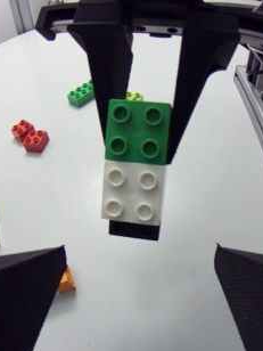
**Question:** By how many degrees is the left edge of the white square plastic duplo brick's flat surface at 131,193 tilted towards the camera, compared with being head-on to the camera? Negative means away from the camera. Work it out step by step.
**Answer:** Normal (right, down, forward): x=-0.12, y=0.08, z=-0.99
Result: -7

